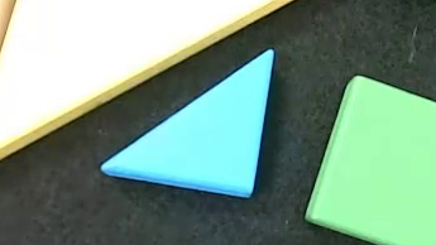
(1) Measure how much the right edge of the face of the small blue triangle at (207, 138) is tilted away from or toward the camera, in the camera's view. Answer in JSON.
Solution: {"direction": "toward", "degrees": 2}
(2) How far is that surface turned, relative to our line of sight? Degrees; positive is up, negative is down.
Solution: 13
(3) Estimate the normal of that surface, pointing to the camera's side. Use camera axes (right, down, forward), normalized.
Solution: x=-0.01, y=-0.25, z=-0.97
